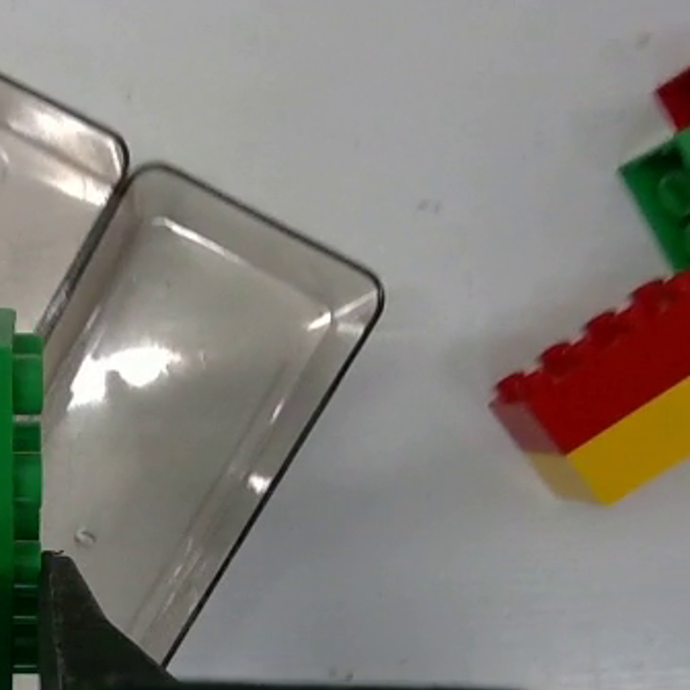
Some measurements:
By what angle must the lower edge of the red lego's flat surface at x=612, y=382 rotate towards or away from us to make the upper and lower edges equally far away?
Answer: turn it 4° away from us
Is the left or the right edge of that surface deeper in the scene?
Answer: right
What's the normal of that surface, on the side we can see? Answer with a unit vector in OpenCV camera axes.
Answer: (0.16, -0.12, -0.98)
